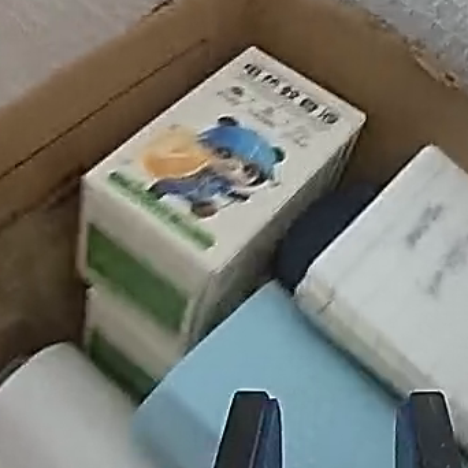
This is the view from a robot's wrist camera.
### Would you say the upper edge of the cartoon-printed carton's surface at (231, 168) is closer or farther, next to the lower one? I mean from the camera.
farther

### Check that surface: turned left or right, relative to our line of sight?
right

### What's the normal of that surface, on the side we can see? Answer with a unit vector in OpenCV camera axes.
(0.18, -0.58, -0.79)

